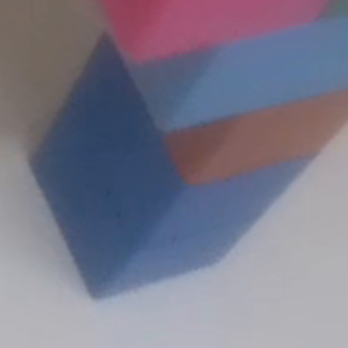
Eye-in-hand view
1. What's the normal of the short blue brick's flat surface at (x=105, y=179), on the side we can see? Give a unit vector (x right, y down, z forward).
[-0.72, 0.18, -0.67]
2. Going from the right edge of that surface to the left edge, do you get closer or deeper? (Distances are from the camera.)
Deeper
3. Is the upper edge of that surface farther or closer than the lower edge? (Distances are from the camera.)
Closer
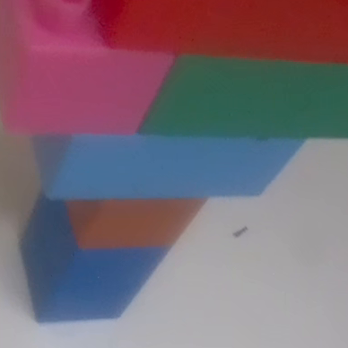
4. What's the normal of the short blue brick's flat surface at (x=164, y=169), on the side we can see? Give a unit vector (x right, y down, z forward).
[0.33, 0.73, -0.60]
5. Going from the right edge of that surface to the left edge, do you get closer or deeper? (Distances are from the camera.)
Closer
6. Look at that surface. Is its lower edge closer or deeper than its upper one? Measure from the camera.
Deeper
